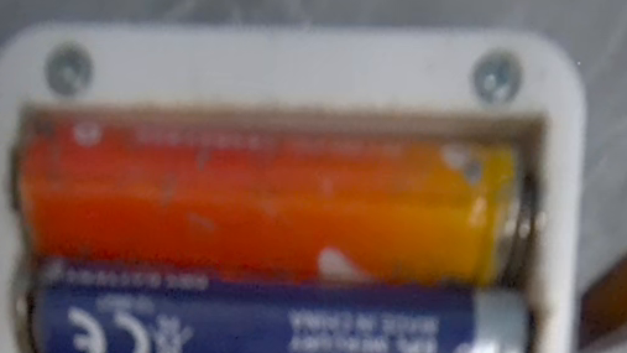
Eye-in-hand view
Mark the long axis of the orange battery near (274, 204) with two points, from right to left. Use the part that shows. (531, 229) and (14, 179)
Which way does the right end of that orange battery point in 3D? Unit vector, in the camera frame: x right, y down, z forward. [1.00, 0.09, -0.01]
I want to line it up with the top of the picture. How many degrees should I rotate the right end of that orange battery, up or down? turn it up by 6°
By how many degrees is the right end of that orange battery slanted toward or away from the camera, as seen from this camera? toward by 3°
